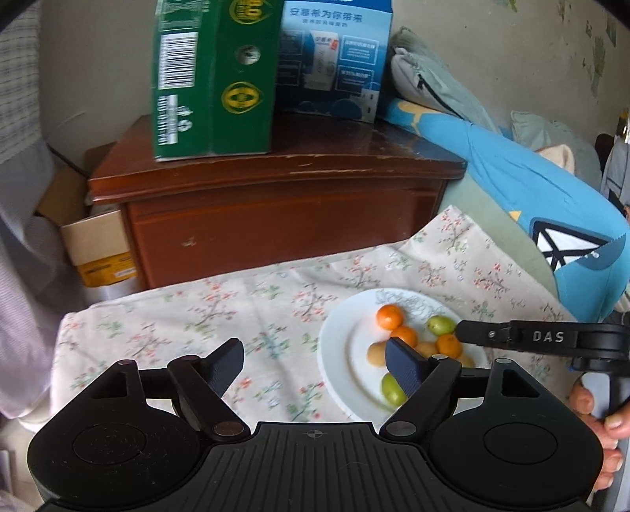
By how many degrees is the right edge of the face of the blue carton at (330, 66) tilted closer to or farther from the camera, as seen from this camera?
0 degrees

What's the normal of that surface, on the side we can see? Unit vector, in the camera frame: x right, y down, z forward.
x=-0.04, y=0.59, z=-0.81

